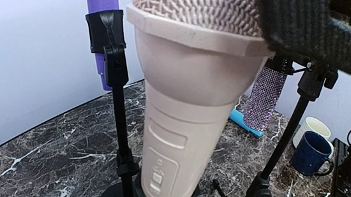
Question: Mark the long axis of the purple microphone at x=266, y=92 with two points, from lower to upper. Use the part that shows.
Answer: x=251, y=128 and x=279, y=56

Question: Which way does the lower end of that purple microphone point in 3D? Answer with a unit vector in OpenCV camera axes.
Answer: (-0.16, 0.86, 0.48)

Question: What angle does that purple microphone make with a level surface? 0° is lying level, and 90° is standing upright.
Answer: 89°

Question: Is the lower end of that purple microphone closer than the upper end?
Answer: no

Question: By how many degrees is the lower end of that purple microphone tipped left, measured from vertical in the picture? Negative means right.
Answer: 21

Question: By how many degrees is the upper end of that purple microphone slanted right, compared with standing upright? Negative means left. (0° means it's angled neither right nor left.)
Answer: 1

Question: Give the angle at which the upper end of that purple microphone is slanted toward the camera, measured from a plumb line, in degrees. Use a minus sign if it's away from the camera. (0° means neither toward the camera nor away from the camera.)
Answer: -1

